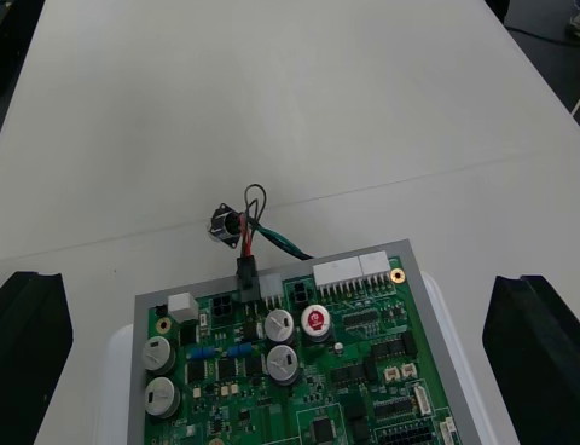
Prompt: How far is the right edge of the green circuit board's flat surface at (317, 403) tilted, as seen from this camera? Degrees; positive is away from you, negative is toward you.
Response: -5

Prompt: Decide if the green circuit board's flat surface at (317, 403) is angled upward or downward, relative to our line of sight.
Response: Upward

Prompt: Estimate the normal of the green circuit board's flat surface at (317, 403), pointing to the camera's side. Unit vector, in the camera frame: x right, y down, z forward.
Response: (-0.12, -0.43, -0.89)

